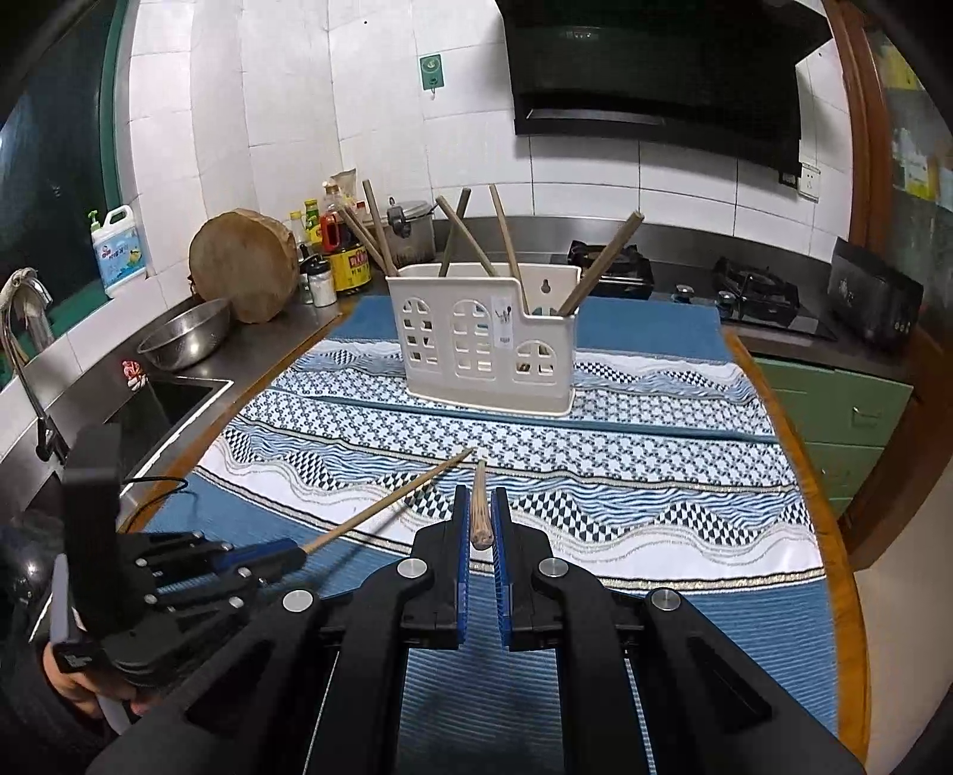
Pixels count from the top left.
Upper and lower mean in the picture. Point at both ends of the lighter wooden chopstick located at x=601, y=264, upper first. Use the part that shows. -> x=640, y=212 and x=561, y=317
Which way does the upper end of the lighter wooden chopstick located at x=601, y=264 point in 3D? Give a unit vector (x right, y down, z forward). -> x=0.30, y=-0.47, z=-0.83
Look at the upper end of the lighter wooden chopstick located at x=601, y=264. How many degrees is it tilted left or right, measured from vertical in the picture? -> 37 degrees right
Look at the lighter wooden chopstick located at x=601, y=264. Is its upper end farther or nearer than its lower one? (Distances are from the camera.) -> nearer
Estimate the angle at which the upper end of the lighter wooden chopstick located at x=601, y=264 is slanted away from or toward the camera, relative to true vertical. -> 19 degrees toward
